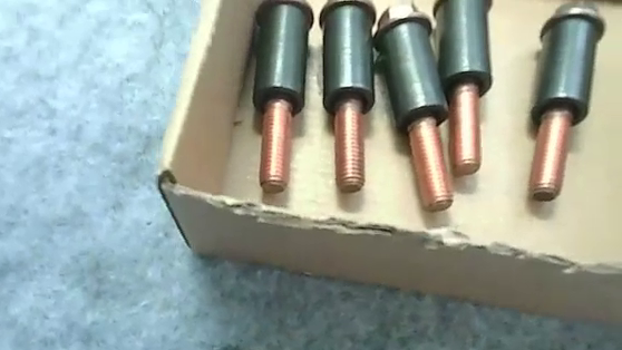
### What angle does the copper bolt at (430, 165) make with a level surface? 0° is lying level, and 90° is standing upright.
1 deg.

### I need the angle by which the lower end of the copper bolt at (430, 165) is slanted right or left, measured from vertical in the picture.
Right by 12 deg.

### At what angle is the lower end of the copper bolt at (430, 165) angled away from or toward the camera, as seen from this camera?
Toward by 25 deg.

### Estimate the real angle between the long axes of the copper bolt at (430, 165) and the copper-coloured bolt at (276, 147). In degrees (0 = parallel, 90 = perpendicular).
9 deg.

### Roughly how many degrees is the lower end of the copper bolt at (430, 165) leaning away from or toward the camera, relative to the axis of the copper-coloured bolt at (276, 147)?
0 deg.

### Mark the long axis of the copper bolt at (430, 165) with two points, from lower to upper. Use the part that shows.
(440, 210) and (421, 119)

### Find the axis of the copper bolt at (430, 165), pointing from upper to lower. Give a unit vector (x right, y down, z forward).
(0.13, 0.89, -0.45)

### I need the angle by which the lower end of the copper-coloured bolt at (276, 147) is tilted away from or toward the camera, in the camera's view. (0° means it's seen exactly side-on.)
Toward by 27 deg.

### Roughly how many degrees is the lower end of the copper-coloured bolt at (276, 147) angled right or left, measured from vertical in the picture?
Left by 2 deg.

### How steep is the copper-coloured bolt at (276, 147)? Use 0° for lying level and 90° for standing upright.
4 deg.

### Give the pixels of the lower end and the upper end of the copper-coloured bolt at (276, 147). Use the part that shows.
(274, 193) and (278, 99)

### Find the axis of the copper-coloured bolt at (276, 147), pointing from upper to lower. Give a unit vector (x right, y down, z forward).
(-0.02, 0.91, -0.41)

